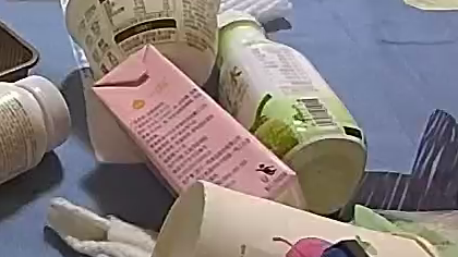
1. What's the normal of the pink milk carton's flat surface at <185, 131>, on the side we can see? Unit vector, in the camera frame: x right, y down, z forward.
(-0.31, -0.60, -0.74)
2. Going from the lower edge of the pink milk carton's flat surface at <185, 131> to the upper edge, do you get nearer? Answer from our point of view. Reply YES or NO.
NO
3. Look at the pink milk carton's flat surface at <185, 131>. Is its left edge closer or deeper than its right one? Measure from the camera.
deeper
